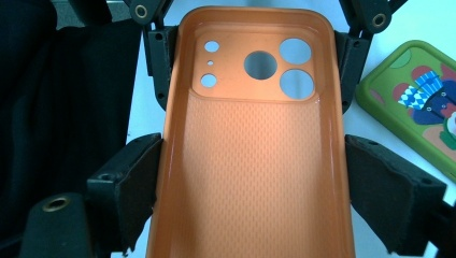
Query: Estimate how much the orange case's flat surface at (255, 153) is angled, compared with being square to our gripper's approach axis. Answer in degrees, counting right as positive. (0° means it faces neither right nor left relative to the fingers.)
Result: -2
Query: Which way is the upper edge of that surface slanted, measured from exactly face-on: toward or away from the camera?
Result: away
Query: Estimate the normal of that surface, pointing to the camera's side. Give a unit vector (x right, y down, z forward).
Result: x=-0.02, y=-0.32, z=-0.95
